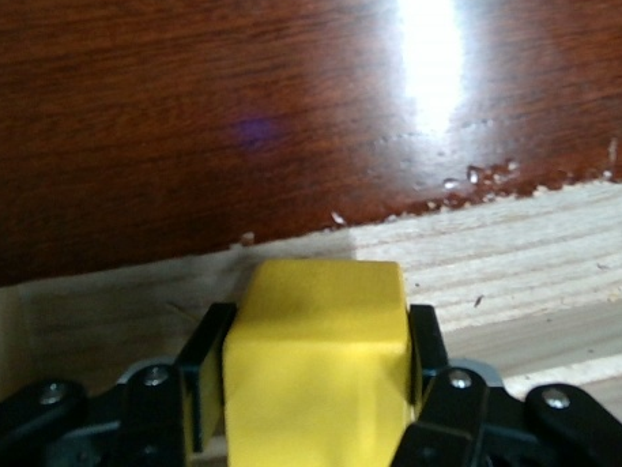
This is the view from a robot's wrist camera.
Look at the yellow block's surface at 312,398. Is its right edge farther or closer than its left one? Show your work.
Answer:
Normal (right, down, forward): (-0.15, 0.31, -0.94)
Result: Closer.
